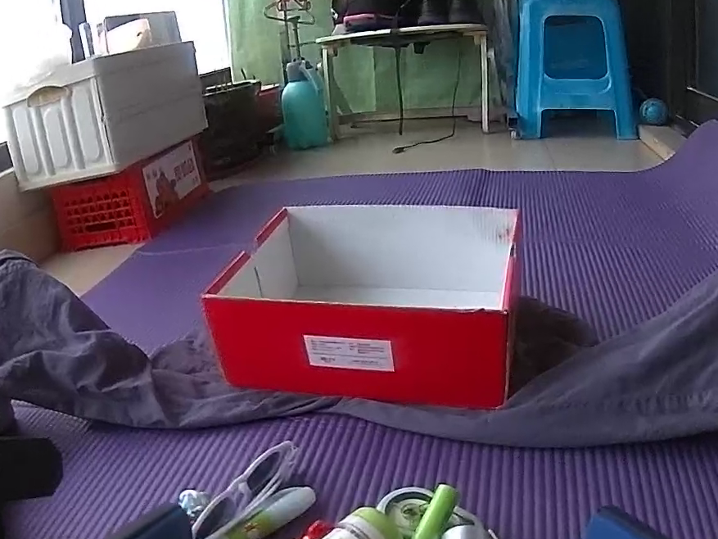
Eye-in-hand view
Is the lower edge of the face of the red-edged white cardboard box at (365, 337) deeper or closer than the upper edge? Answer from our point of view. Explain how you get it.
Normal (right, down, forward): [-0.28, 0.51, -0.81]
Result: Deeper
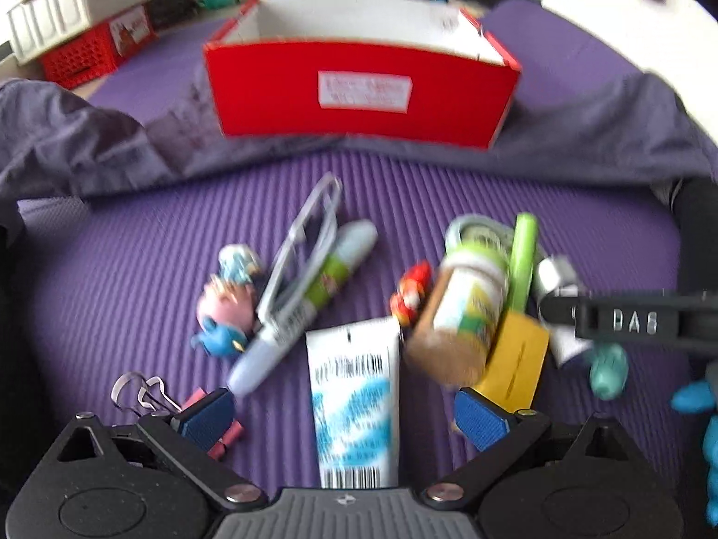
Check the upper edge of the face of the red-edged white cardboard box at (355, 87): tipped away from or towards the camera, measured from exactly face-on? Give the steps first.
Normal (right, down, forward): [0.00, 0.86, -0.51]
Result: Towards
